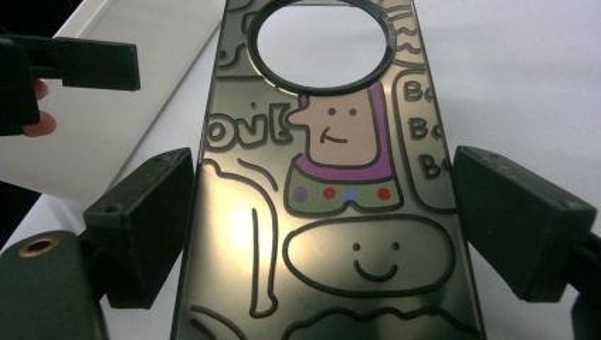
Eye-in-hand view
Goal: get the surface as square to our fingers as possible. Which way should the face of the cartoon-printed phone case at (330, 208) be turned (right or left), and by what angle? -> Turn it 4° right.
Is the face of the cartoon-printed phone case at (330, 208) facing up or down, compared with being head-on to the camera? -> Up.
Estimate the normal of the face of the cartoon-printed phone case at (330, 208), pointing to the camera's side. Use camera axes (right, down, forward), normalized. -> x=-0.04, y=-0.41, z=-0.91
